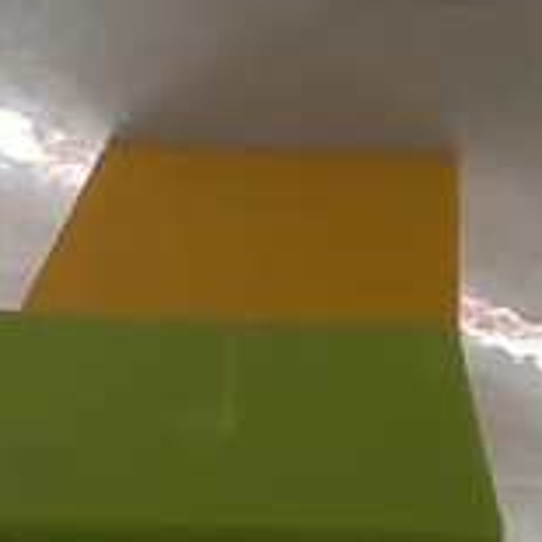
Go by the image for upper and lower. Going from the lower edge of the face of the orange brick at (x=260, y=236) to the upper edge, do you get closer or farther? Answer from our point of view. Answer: farther
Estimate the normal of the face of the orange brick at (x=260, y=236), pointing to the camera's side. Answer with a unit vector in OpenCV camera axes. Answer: (0.00, -0.81, -0.59)
